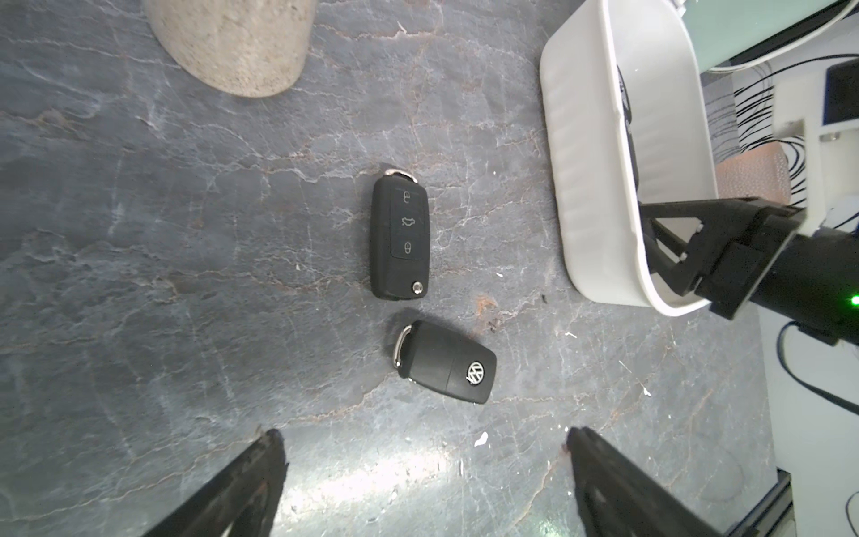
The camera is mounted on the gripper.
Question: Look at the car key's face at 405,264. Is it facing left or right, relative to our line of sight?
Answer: right

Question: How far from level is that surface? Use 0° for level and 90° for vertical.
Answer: 2 degrees

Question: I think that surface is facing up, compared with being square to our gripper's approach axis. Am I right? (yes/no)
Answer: yes

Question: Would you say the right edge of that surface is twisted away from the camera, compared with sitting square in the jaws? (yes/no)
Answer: yes

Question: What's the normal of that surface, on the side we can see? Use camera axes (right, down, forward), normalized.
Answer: x=0.49, y=-0.09, z=-0.87

